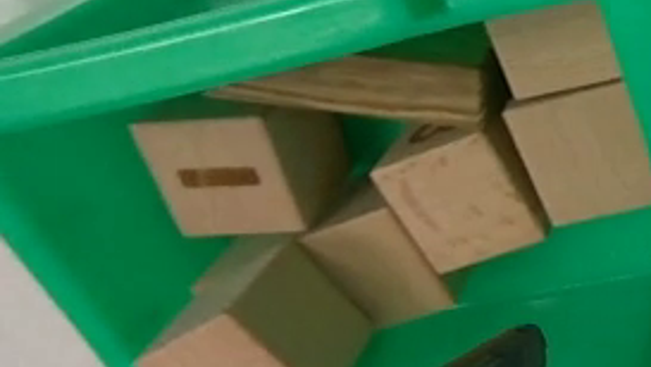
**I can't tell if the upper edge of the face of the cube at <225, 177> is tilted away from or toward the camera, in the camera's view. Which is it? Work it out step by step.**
Normal (right, down, forward): x=-0.39, y=0.51, z=-0.77
Result: toward

